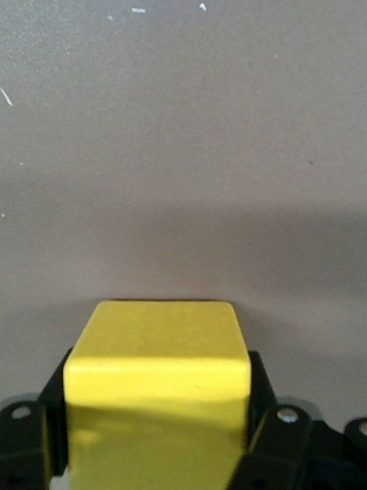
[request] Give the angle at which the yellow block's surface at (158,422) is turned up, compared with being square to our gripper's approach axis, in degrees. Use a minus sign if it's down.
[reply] 2
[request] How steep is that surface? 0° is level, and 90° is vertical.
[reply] 8°
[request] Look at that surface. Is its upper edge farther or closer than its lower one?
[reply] Closer
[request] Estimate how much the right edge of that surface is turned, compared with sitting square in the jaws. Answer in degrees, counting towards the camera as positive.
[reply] -2
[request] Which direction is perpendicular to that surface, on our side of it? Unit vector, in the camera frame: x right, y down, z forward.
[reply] x=0.02, y=0.16, z=-0.99
